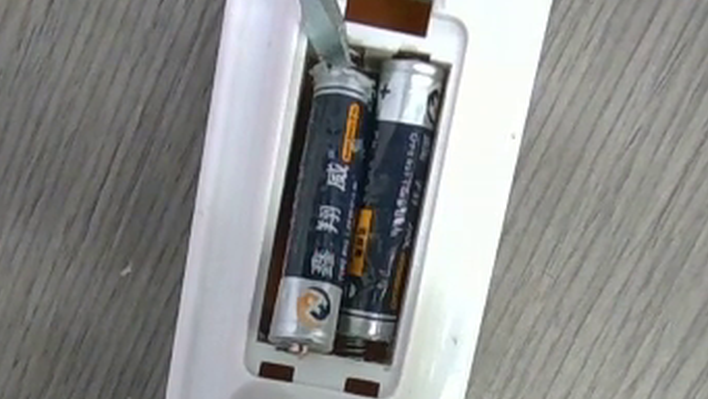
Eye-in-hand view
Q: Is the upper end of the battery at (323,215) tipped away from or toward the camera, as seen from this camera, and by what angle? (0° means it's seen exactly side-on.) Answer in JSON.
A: {"direction": "away", "degrees": 8}
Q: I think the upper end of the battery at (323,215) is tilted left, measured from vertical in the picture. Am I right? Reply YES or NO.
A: NO
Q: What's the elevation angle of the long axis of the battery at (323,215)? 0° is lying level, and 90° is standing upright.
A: 3 degrees.
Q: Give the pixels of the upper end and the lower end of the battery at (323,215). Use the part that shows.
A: (345,66) and (303,353)
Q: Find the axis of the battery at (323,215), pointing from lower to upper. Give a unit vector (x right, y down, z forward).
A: [0.14, -0.98, 0.16]
